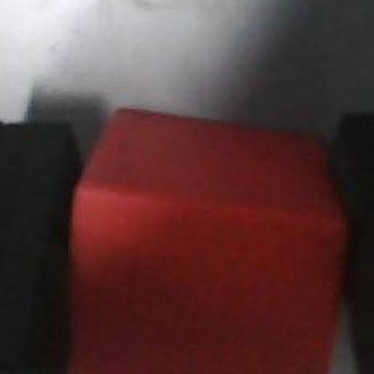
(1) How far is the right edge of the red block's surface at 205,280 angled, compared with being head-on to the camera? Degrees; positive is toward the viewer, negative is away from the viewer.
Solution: 0
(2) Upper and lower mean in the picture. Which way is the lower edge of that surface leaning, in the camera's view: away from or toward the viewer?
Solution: away
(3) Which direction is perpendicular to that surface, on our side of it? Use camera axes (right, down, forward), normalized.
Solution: [-0.02, 0.37, -0.93]
